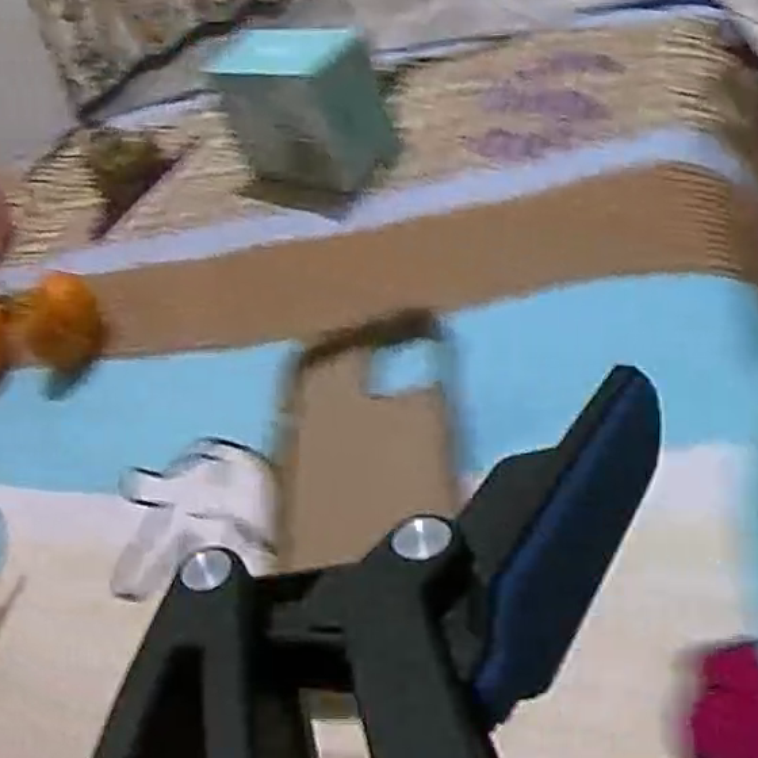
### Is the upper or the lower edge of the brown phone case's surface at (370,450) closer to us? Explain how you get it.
Normal (right, down, forward): x=-0.43, y=-0.67, z=-0.60
Result: The lower edge.

